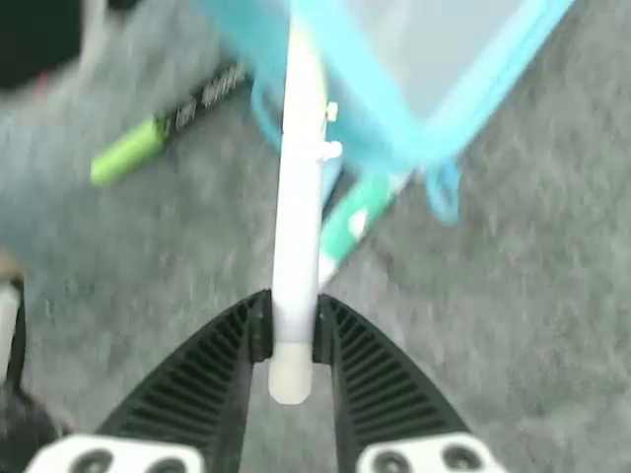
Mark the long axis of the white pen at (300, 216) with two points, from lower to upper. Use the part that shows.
(288, 404) and (312, 20)
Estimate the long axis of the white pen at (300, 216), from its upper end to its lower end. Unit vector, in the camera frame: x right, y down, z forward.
x=-0.06, y=0.99, z=0.13
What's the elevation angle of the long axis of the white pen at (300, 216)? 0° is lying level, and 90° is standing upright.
3°
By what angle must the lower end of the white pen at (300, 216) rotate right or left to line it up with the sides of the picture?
turn it 3° right
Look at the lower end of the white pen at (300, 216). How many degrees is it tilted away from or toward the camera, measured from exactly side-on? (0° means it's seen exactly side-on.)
6° away
